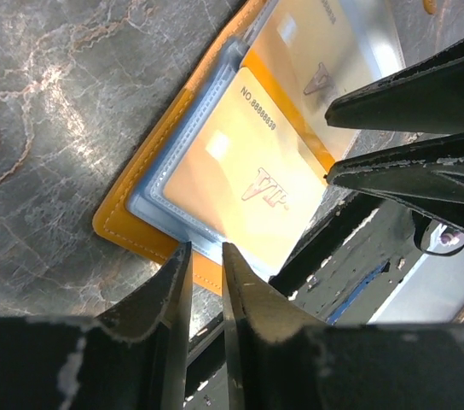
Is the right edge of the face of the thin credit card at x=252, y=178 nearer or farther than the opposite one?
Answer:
farther
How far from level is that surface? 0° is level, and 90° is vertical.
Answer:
2 degrees
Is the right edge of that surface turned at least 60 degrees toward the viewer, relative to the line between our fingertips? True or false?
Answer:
false
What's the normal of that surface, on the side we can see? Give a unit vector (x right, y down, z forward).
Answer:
(0.64, 0.32, -0.69)
